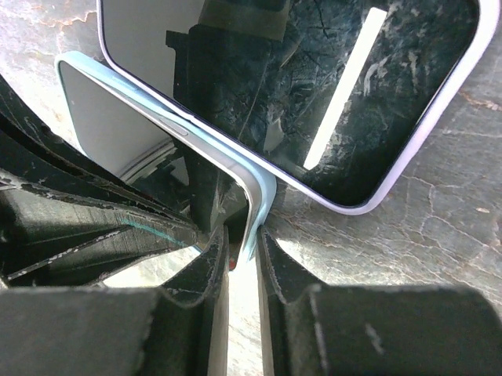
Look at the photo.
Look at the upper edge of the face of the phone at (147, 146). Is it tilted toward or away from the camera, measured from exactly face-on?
toward
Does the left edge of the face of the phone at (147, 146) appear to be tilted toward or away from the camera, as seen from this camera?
away
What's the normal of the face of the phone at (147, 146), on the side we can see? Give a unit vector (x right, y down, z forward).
(-0.60, 0.46, -0.66)
